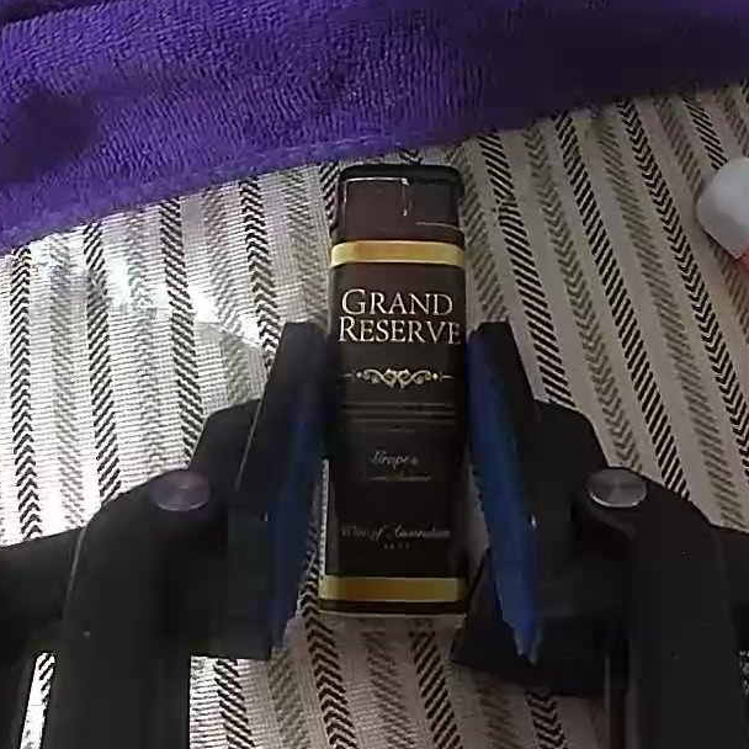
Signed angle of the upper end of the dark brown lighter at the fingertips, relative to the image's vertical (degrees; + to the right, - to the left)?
-1

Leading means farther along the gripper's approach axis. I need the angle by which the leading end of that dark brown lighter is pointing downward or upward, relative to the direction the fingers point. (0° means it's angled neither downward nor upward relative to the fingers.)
up by 45°

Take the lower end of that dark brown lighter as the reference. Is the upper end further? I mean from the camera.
yes

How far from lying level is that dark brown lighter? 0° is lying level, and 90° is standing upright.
0°

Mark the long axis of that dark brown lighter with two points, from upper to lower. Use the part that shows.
[395, 164] and [400, 614]

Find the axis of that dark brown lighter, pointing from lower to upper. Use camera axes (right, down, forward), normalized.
x=0.00, y=-0.97, z=0.22

